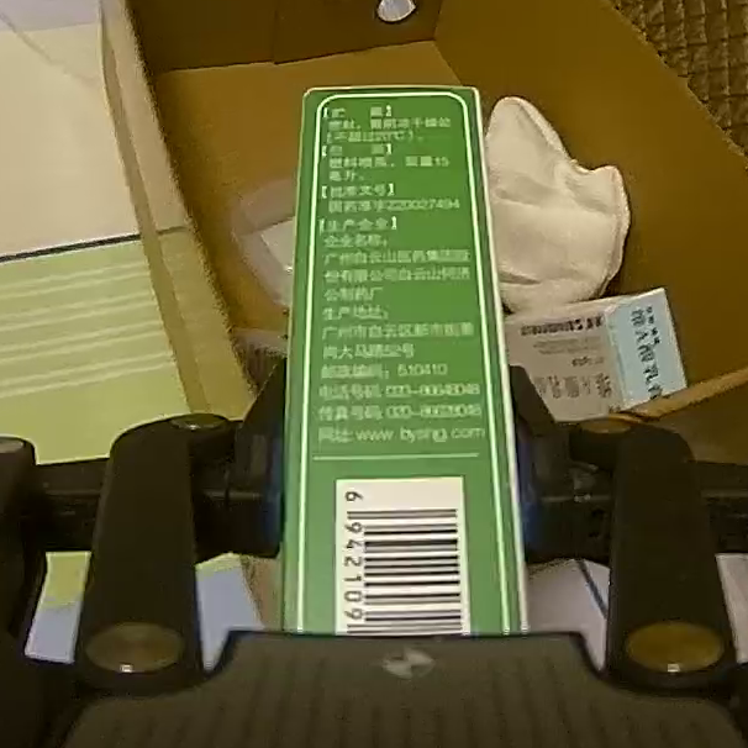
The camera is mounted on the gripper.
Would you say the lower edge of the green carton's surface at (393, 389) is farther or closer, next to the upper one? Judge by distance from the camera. closer
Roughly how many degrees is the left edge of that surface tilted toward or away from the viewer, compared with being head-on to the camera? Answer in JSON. {"direction": "away", "degrees": 1}
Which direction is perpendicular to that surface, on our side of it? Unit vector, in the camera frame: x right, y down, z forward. (-0.03, -0.46, -0.89)
